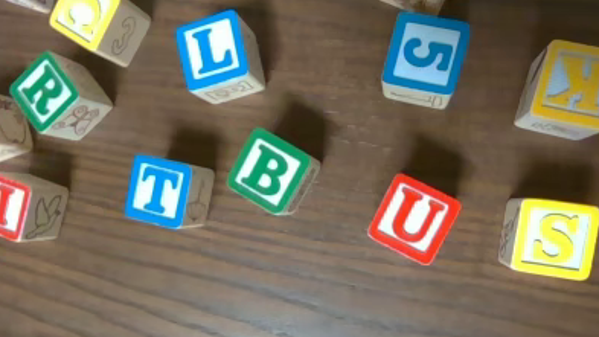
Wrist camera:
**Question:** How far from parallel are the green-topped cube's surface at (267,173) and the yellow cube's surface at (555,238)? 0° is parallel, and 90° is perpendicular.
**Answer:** 1 degree

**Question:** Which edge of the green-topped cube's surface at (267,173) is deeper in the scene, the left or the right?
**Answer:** Left

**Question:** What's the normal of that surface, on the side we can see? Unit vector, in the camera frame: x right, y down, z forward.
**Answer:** x=-0.21, y=-0.07, z=-0.98

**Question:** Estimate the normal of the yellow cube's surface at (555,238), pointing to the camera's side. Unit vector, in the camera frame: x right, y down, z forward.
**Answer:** x=-0.22, y=-0.08, z=-0.97

